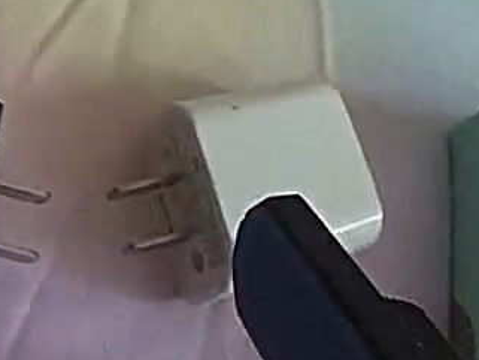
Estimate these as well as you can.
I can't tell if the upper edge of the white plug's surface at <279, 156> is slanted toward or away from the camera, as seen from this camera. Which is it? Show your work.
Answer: Normal (right, down, forward): x=0.50, y=-0.35, z=-0.79
Result: Away.
